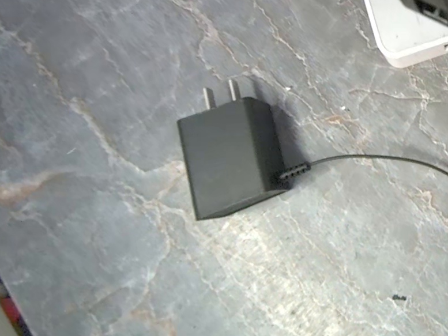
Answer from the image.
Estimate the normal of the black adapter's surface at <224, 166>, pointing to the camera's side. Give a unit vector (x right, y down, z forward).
x=-0.46, y=-0.09, z=-0.88
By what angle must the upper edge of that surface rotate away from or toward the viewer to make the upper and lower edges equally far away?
turn it 6° toward the viewer
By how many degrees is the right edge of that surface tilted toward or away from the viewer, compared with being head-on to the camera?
28° toward
